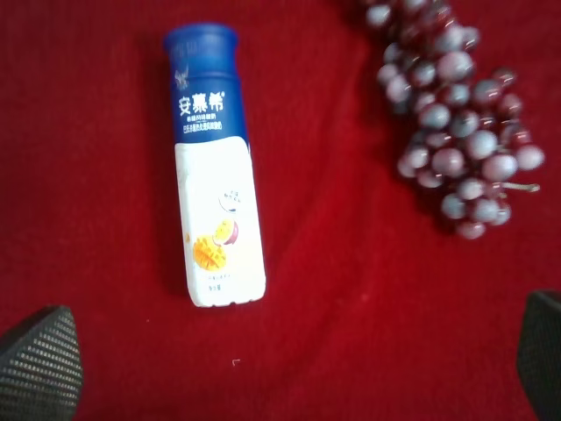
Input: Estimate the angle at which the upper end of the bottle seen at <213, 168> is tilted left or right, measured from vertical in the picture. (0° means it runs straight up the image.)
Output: 6° left
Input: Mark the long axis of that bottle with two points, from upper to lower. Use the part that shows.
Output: <197, 24> and <228, 304>
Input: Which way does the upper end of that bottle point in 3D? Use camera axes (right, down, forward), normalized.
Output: x=-0.11, y=-0.99, z=0.03
